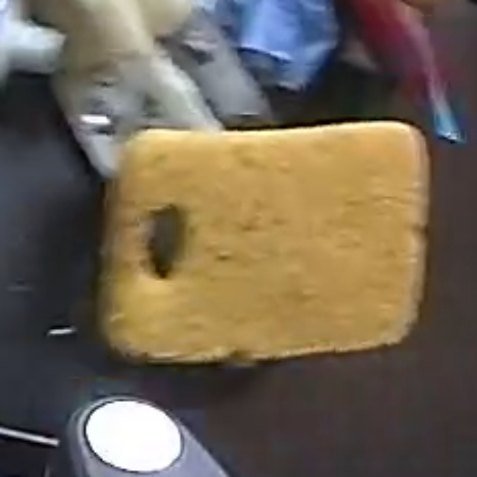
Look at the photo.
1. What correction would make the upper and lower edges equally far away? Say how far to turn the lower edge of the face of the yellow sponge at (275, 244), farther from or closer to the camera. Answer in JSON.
{"turn": "closer", "degrees": 1}
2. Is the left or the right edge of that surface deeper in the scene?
Right.
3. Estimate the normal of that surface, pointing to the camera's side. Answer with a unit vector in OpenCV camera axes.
(0.38, 0.02, -0.93)
